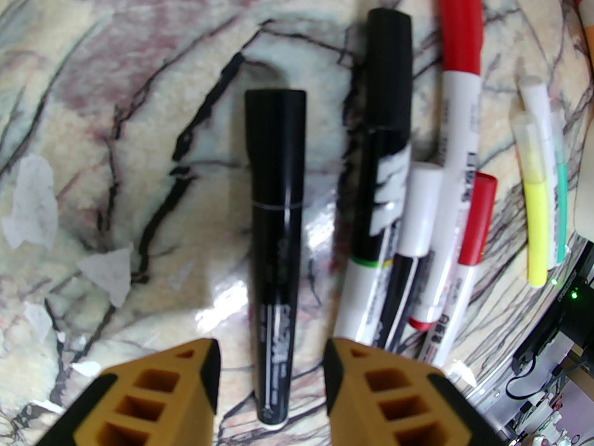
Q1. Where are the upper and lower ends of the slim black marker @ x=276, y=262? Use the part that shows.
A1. x=279, y=89 and x=273, y=428

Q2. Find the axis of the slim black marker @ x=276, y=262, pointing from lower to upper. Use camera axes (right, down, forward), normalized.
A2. (0.03, -0.93, -0.35)

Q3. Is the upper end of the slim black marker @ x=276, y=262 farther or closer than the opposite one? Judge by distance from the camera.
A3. Closer

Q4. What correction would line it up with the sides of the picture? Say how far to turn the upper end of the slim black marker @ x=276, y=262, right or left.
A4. Turn it 1° left

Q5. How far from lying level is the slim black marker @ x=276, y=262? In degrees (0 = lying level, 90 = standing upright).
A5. 1°

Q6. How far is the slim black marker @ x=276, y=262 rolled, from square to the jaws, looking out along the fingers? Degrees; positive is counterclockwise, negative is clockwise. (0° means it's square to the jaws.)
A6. 0

